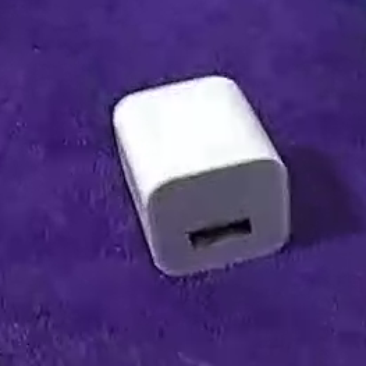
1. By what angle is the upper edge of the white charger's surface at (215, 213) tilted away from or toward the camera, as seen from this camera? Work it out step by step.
Normal (right, down, forward): [0.24, 0.59, -0.77]
Result: Toward by 40°.
